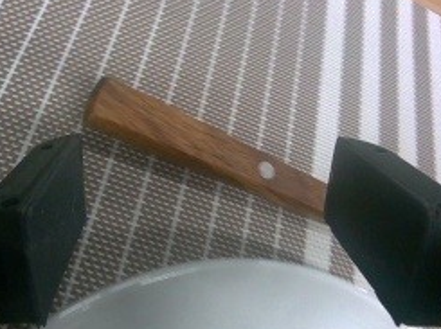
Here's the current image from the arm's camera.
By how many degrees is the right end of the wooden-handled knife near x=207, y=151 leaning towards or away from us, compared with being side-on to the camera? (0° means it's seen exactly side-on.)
23° away from us
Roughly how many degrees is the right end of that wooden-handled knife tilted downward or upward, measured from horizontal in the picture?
25° downward
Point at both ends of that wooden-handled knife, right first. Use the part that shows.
x=329, y=207 and x=91, y=97
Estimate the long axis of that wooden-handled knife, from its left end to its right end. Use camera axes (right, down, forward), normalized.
(0.84, 0.38, 0.39)
